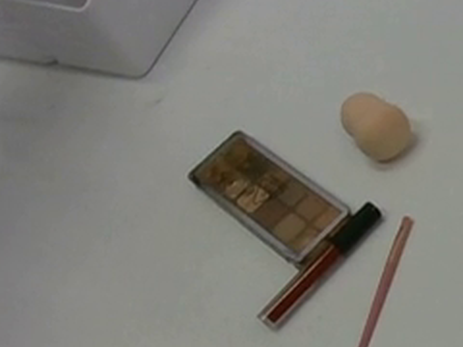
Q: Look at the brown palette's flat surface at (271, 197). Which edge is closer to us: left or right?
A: Right
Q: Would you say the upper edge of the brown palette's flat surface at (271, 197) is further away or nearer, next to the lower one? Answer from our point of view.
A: Further away
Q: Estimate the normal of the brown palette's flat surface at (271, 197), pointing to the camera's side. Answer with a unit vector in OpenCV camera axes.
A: [-0.46, -0.57, -0.68]
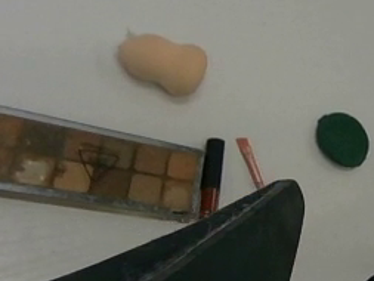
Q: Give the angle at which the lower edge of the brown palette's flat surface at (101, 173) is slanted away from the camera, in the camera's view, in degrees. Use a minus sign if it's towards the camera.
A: -18
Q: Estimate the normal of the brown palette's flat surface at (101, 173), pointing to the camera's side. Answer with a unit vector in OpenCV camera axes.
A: [0.31, -0.35, -0.88]
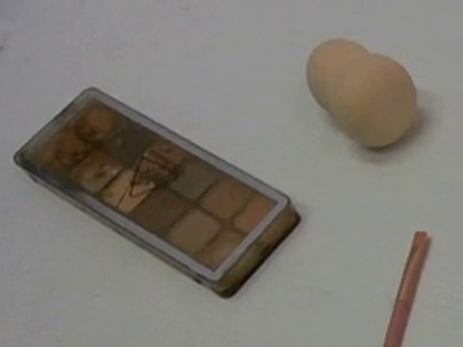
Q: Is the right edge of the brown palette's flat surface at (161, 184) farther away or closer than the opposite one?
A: Closer
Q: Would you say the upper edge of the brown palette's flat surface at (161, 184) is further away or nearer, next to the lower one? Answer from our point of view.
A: Further away
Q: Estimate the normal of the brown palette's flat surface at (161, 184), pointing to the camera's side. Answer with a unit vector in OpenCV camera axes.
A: [-0.39, -0.60, -0.69]
